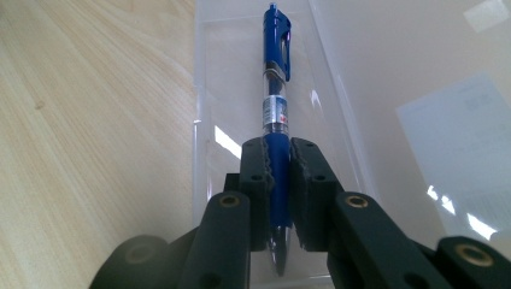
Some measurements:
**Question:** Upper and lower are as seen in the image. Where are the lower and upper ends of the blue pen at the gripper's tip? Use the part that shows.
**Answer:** [282, 275] and [273, 4]

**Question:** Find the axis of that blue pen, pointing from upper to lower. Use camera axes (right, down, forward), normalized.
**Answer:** x=-0.01, y=0.91, z=-0.41

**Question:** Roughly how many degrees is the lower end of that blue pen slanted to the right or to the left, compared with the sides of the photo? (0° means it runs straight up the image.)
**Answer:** to the right by 2°

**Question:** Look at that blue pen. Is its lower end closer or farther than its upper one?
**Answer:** closer

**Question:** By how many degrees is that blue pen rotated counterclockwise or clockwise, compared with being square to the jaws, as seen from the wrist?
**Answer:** 0°

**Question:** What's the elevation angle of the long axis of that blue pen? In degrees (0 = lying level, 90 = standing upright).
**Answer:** 3°

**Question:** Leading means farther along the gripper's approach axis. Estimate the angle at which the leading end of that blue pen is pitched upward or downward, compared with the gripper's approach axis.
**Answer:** upward by 48°

